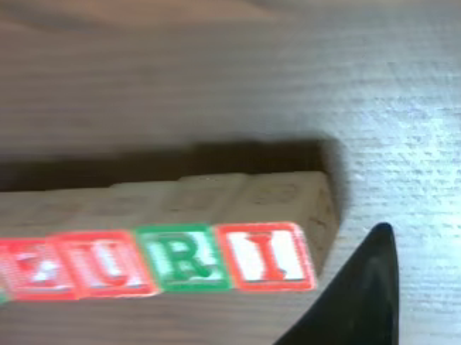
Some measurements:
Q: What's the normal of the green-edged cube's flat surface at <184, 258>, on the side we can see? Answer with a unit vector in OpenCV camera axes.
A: (-0.44, 0.53, -0.73)
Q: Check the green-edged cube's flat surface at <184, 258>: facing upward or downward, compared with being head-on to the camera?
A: Down
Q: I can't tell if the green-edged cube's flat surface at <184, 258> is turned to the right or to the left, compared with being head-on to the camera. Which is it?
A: Left
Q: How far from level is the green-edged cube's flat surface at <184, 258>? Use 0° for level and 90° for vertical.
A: 0 degrees
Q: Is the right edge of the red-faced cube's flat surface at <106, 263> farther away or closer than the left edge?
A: Closer
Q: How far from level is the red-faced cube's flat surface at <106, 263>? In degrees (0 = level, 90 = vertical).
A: 1 degree
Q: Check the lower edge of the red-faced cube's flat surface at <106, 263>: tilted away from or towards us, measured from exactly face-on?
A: Away
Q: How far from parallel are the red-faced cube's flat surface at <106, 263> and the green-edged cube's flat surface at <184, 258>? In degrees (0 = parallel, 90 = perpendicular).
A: 1 degree
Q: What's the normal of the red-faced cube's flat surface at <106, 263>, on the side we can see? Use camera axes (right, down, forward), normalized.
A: (-0.43, 0.54, -0.72)
